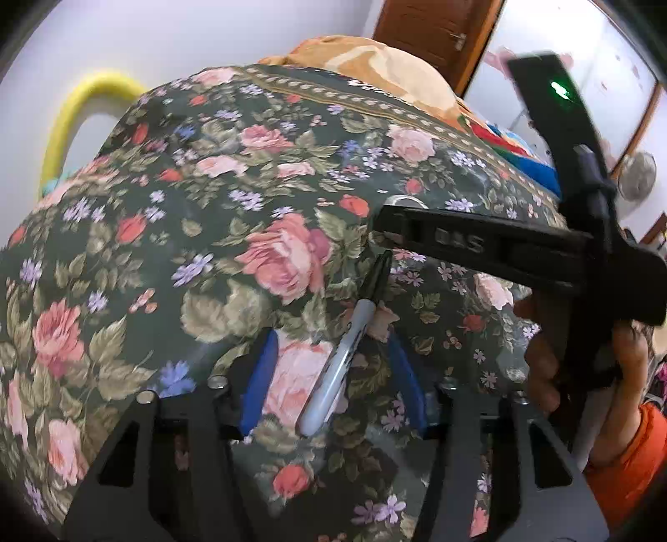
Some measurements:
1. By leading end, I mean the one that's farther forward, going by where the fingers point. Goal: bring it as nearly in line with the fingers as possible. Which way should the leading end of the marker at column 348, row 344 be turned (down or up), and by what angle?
turn it down by 38 degrees
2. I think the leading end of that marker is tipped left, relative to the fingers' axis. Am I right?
no
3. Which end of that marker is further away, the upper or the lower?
upper
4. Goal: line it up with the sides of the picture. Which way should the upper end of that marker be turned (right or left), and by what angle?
turn it left by 24 degrees
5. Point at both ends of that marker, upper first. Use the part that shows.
column 389, row 249 and column 304, row 435
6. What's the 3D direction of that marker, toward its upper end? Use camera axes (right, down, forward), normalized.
(0.41, -0.73, 0.54)
